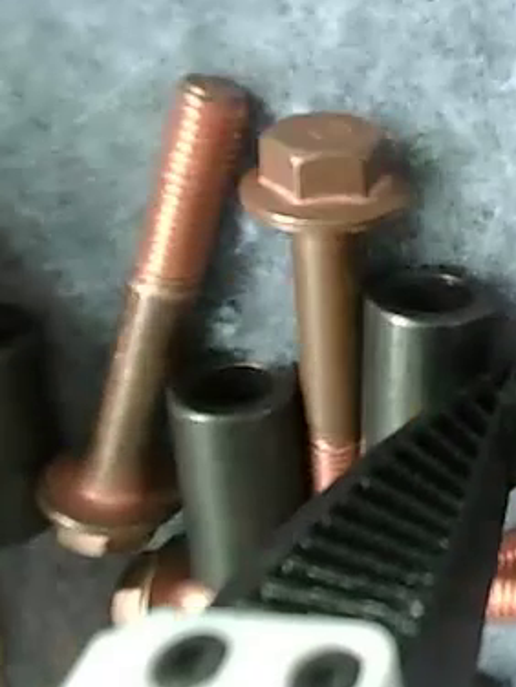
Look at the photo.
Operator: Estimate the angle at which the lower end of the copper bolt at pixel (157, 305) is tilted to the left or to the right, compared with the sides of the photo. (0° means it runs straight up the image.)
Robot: Left by 16 degrees
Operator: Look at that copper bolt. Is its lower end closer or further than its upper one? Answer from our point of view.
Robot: Further
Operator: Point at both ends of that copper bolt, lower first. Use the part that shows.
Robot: (87, 553) and (223, 79)
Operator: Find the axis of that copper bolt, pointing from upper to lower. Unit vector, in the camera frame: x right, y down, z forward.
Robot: x=-0.25, y=0.82, z=0.51
